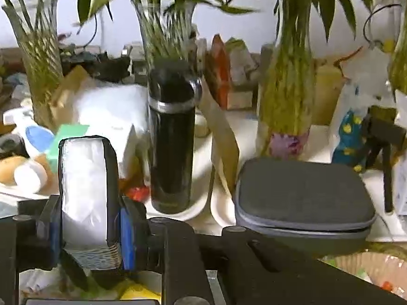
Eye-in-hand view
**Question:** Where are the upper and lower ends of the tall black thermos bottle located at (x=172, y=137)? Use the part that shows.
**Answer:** (x=174, y=60) and (x=168, y=213)

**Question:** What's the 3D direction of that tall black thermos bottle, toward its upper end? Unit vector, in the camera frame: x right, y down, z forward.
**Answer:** x=0.09, y=-0.78, z=-0.63

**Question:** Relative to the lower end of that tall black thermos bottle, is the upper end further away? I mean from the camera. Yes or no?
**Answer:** No

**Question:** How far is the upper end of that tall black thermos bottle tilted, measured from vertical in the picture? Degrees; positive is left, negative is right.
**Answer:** -2

